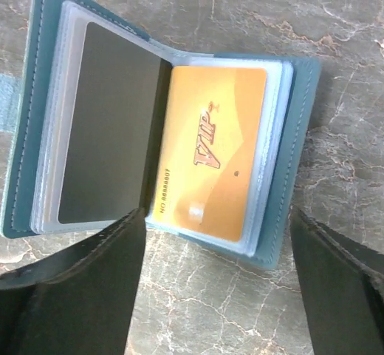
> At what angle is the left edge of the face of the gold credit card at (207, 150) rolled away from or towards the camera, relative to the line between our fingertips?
away by 22 degrees
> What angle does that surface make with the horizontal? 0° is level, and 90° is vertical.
10 degrees
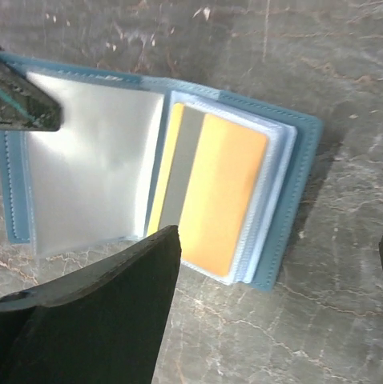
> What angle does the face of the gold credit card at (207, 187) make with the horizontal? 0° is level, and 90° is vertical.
19 degrees
